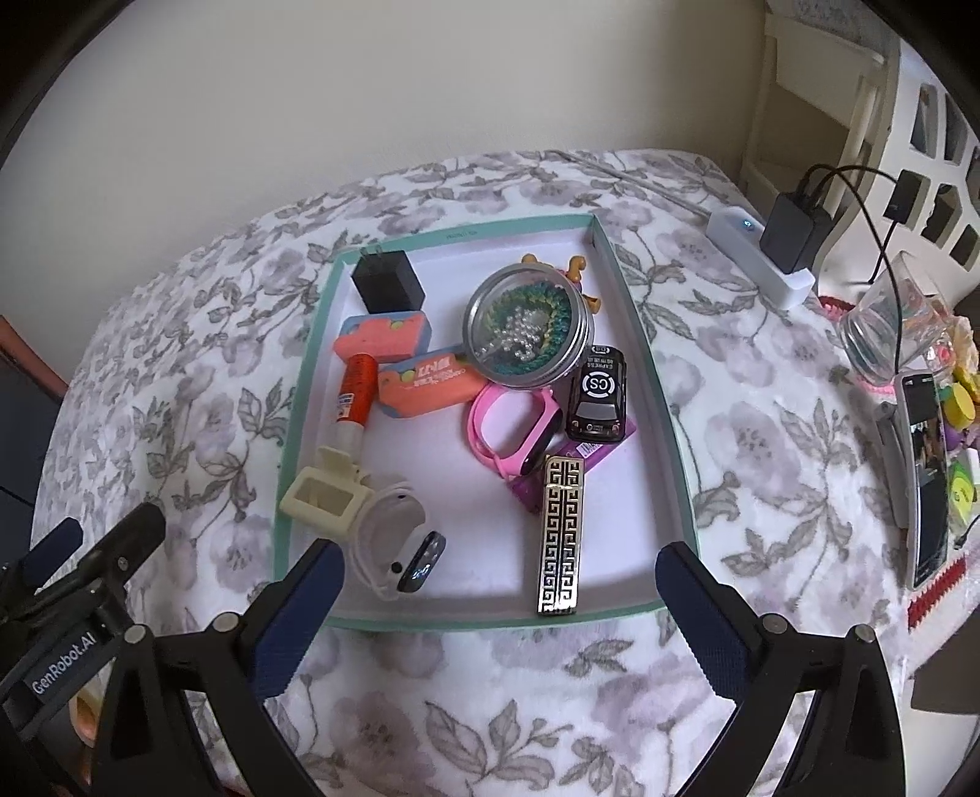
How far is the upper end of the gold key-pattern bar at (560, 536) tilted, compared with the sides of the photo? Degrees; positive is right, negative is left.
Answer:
2
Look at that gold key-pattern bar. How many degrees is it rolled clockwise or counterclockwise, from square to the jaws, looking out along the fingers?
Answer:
3° clockwise
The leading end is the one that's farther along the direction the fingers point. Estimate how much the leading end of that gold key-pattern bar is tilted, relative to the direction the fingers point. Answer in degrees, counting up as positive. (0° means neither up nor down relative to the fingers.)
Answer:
61
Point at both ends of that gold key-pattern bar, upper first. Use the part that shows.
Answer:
(562, 456) and (556, 615)
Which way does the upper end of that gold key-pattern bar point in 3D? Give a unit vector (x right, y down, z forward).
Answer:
[0.05, -0.94, 0.34]
